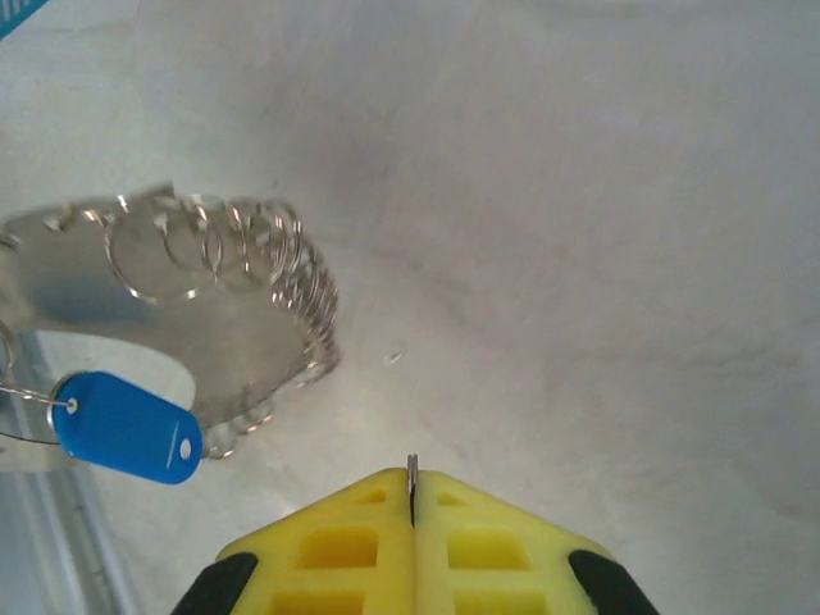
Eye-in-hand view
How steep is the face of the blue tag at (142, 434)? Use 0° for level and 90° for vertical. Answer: 81°
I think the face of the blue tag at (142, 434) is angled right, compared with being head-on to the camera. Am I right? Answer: Yep
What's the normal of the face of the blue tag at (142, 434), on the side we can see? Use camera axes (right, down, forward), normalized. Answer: [0.90, -0.06, -0.43]
